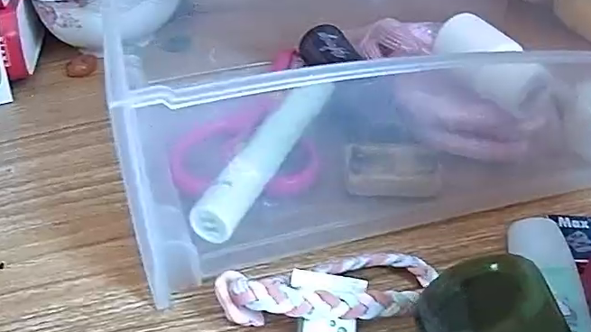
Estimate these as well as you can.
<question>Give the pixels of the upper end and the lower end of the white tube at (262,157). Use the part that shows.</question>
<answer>(324,77) and (202,239)</answer>
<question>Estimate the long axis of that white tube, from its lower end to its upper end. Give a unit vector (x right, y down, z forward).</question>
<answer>[0.58, -0.73, -0.35]</answer>
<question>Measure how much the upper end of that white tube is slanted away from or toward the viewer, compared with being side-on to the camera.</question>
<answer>toward the viewer by 23°</answer>
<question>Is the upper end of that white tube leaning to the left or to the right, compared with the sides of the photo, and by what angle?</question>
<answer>to the right by 37°</answer>
